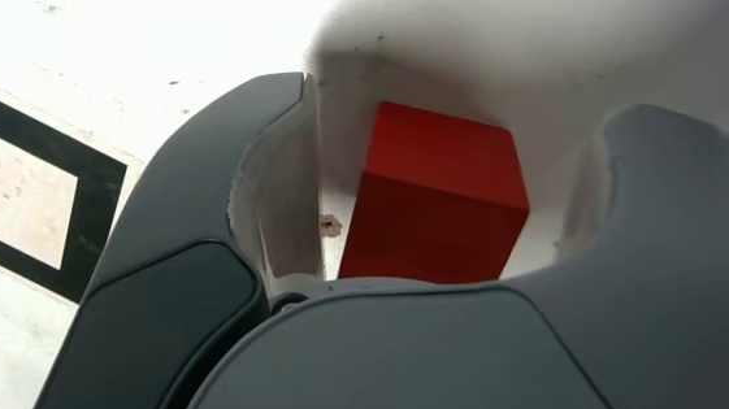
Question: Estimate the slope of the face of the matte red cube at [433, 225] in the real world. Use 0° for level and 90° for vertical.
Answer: 4 degrees

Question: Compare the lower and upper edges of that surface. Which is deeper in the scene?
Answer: lower

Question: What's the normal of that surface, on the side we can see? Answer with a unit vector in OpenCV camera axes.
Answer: [-0.11, 0.54, -0.83]

